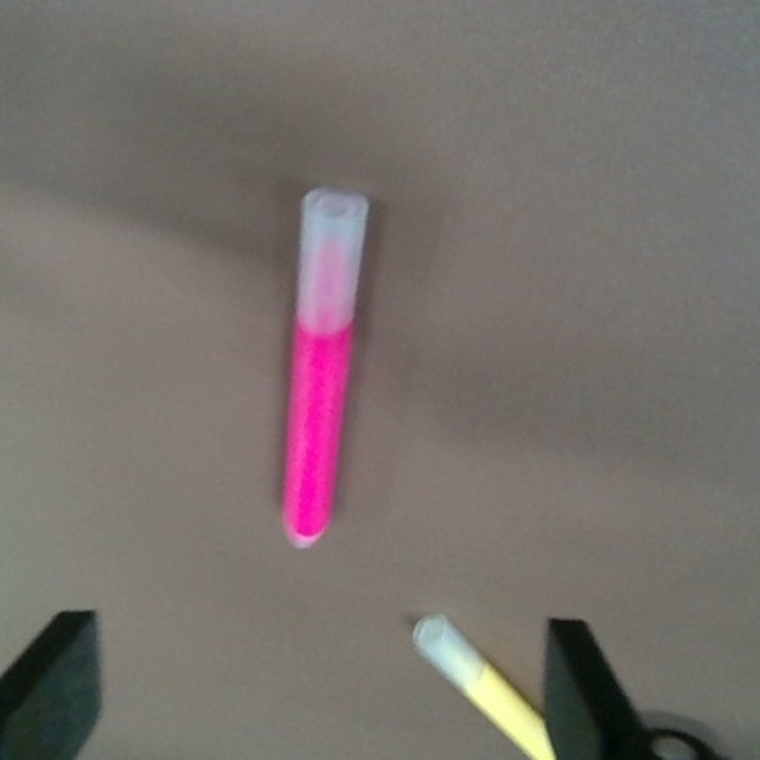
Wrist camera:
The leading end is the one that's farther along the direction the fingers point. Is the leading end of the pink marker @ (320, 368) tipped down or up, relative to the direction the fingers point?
down
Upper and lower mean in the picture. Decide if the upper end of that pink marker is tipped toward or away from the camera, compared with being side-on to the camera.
toward
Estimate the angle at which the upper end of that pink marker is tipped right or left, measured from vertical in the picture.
right by 4°
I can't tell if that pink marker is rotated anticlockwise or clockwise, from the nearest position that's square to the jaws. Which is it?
clockwise
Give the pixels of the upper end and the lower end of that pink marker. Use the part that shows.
(333, 190) and (306, 547)
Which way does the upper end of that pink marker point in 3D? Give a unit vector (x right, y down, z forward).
(0.11, -0.74, -0.67)
